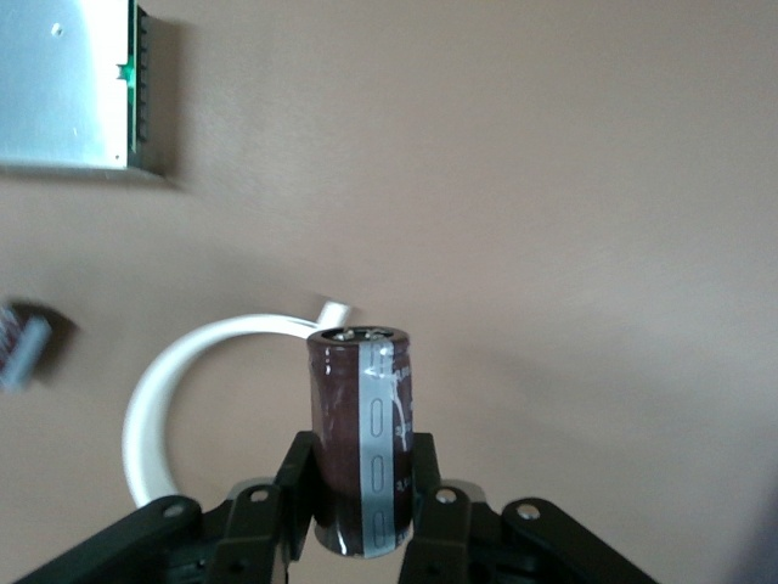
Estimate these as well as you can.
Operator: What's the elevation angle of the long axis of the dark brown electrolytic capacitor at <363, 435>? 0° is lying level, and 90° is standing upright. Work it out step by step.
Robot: Ends: upper <359, 327>; lower <367, 556>
Axis, lower to upper (right, down, forward): (-0.03, -0.99, -0.10)
Up: (-0.05, 0.08, -1.00)
Result: 1 deg
